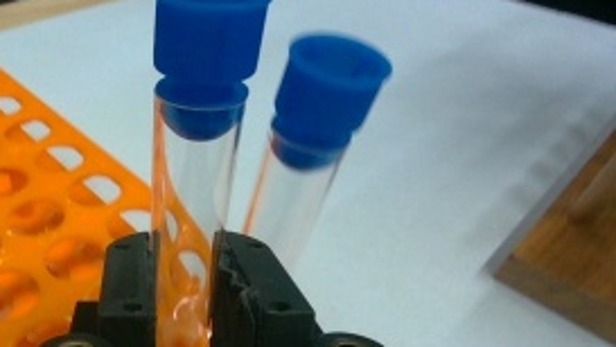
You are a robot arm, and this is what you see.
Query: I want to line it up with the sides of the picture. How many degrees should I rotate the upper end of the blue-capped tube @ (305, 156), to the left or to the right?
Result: turn it to the left by 20°
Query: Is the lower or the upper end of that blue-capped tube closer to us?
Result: the upper end
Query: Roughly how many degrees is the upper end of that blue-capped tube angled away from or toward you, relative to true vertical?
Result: toward me by 4°
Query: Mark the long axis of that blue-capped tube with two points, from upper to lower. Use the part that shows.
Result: (347, 37) and (267, 261)
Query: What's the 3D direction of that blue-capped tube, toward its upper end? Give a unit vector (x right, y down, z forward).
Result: [0.25, -0.75, -0.62]
